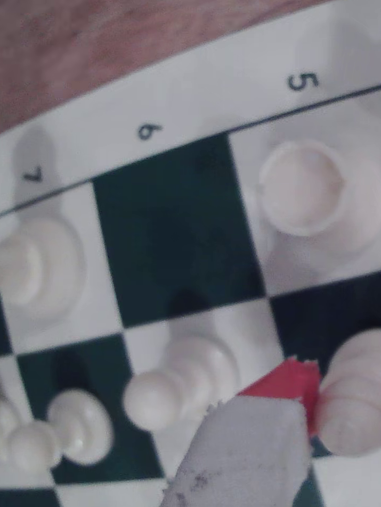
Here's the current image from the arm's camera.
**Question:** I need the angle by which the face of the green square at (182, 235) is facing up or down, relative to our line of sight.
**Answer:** 0 deg.

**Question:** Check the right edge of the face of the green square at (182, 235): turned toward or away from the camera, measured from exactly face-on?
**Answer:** Toward the camera.

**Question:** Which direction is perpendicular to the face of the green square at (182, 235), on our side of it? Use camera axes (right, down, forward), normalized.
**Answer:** (-0.39, 0.02, -0.92)

